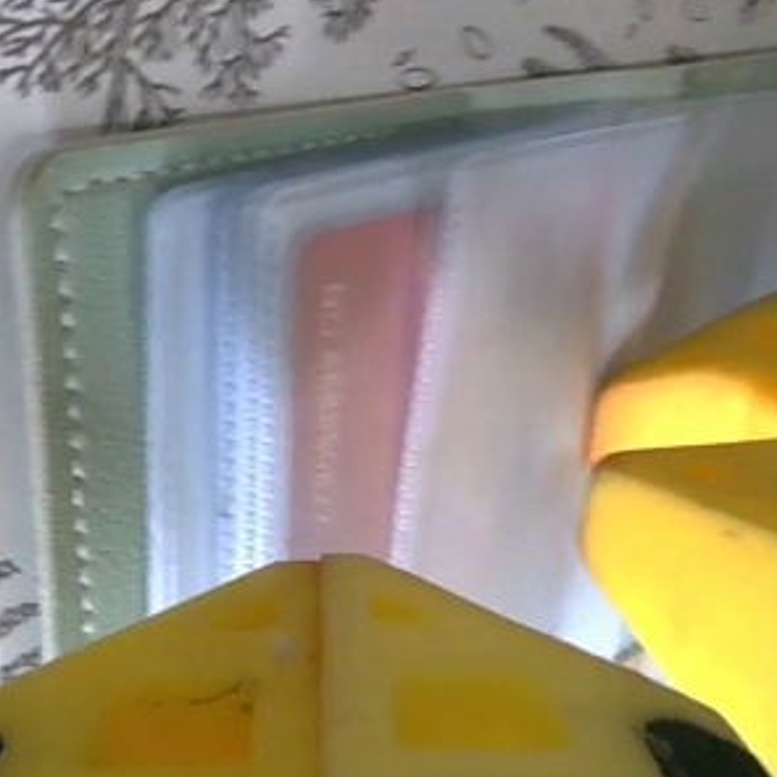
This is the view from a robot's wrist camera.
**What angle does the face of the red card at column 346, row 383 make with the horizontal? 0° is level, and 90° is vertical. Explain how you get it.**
Normal (right, down, forward): (0.71, 0.32, -0.63)
Up: (0.68, 0.35, -0.64)
Result: 3 deg

